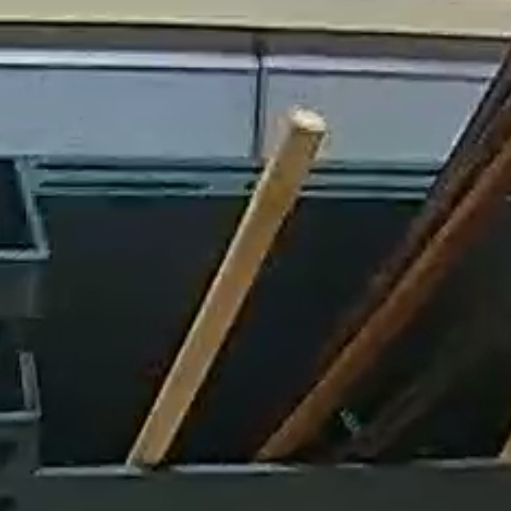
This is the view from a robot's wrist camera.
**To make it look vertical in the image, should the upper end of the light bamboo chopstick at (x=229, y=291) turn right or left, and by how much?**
Turn it left by 26°

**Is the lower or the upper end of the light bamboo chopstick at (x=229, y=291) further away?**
The lower end

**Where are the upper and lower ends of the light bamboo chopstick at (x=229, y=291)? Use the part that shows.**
(x=312, y=109) and (x=139, y=469)

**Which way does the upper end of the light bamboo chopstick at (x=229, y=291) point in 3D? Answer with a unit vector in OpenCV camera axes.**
x=0.36, y=-0.73, z=-0.59

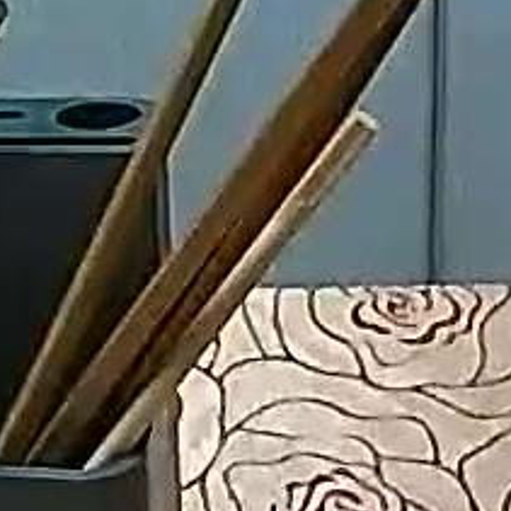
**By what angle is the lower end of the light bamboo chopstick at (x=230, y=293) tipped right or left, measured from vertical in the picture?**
Left by 38°

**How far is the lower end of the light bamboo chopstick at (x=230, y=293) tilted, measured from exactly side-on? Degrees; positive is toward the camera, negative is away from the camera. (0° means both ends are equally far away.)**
-27

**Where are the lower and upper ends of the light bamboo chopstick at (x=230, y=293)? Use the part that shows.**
(x=91, y=472) and (x=367, y=113)

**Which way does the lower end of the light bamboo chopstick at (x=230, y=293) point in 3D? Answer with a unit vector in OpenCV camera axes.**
x=-0.55, y=0.73, z=0.41

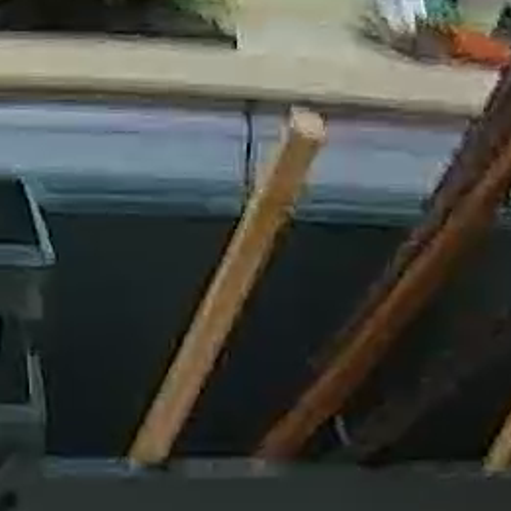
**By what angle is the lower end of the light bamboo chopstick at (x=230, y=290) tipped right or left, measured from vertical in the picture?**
Left by 26°

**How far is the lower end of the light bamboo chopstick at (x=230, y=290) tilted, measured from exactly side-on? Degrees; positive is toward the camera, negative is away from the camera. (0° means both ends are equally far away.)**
-36

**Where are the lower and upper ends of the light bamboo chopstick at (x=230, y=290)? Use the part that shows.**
(x=140, y=467) and (x=315, y=112)

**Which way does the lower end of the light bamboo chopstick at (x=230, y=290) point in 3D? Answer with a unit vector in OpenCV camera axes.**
x=-0.38, y=0.75, z=0.54

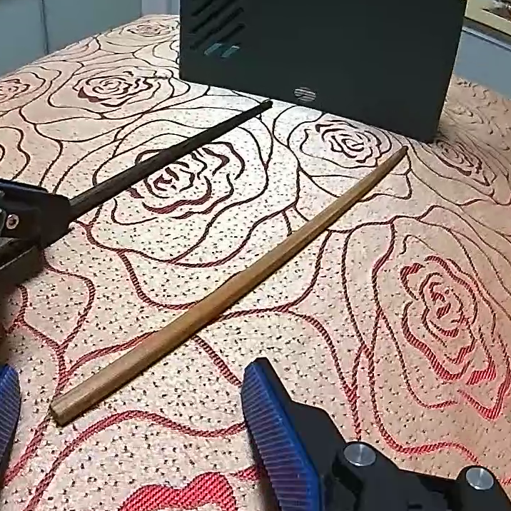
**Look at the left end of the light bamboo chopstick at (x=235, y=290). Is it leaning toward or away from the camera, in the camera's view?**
Toward the camera

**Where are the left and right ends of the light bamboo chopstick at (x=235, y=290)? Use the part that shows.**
(x=52, y=417) and (x=407, y=151)

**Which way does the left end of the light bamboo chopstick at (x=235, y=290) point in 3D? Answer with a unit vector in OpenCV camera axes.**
x=-0.61, y=0.43, z=-0.67

